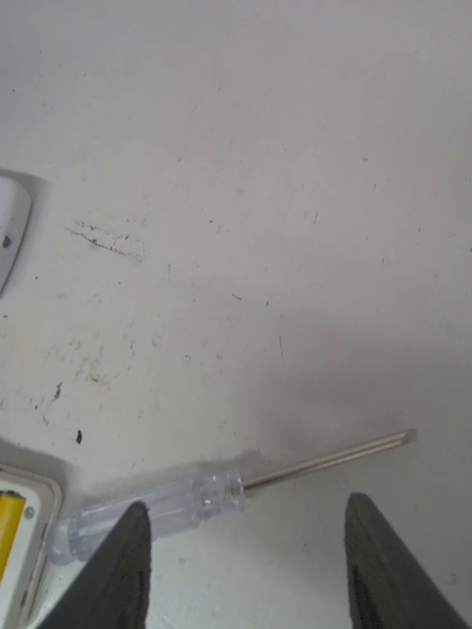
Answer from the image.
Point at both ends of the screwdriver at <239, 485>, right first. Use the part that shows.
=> <418, 437> and <47, 538>
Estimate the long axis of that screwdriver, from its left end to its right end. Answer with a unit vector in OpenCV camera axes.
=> [0.97, -0.25, 0.02]
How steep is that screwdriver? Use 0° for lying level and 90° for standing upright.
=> 0°.
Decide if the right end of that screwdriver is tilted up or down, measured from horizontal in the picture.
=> Up.
